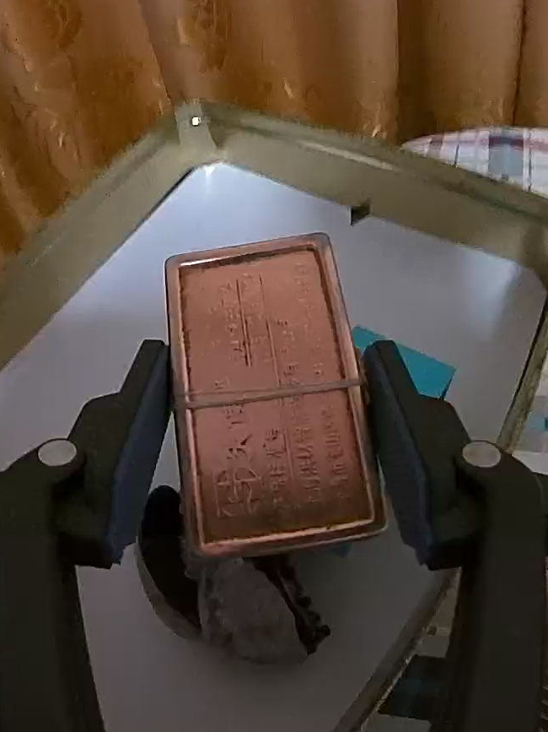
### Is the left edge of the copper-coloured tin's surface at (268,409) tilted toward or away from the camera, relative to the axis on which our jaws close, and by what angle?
3° away

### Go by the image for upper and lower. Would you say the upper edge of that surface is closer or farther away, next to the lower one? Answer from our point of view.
Farther away

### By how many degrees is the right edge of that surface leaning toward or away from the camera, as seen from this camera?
3° toward

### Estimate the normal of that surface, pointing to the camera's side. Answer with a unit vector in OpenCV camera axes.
[-0.04, -0.32, -0.95]

